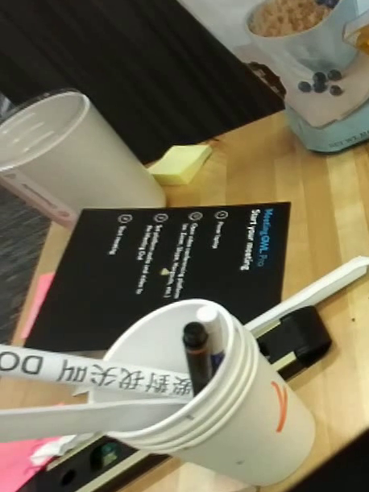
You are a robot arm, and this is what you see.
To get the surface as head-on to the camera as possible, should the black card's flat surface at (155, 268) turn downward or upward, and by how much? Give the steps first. Normal (right, down, forward): (-0.27, -0.68, -0.68)
Result: turn it downward by 44°
